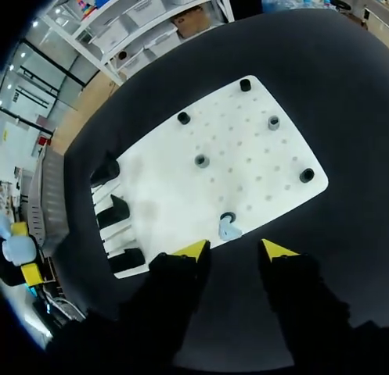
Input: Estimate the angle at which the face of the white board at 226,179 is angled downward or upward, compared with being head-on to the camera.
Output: upward by 11 deg
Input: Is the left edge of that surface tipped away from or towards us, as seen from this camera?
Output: away from us
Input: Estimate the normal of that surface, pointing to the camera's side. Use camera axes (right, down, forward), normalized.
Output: x=-0.41, y=-0.13, z=-0.90
